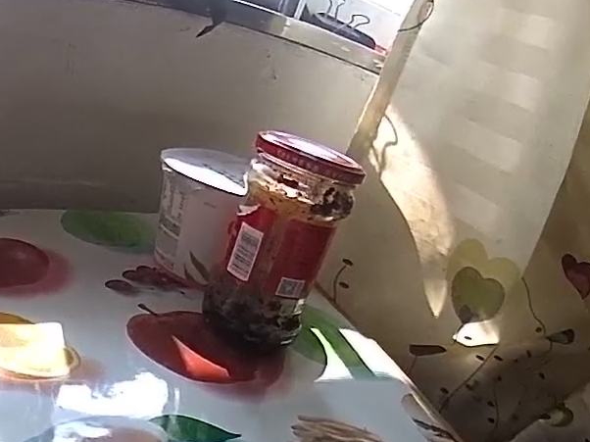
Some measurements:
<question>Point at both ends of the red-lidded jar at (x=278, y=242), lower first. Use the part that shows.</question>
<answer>(x=242, y=345) and (x=313, y=141)</answer>
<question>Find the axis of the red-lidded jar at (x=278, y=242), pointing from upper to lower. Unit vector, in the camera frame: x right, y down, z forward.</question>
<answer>(-0.32, 0.91, 0.26)</answer>
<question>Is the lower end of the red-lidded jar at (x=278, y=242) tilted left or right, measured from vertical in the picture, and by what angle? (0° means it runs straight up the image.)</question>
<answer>left by 19 deg</answer>
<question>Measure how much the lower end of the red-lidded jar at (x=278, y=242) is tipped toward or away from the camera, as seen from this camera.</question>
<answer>away from the camera by 18 deg</answer>
